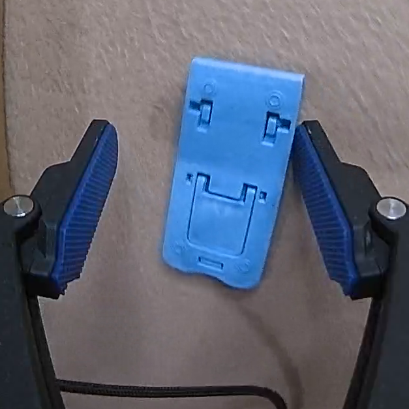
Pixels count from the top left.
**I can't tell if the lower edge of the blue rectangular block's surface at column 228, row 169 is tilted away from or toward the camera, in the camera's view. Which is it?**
away from the camera

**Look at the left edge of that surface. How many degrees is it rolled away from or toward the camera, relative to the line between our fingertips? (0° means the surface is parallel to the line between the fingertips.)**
away from the camera by 19°

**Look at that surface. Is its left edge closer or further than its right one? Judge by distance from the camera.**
further

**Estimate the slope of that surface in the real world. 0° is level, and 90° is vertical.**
5°

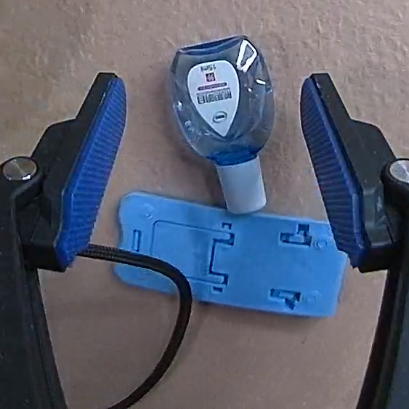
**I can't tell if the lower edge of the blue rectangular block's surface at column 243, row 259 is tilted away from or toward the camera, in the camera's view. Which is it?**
away from the camera

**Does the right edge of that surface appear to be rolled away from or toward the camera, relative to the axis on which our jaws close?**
toward the camera

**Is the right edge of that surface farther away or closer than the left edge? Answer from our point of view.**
closer

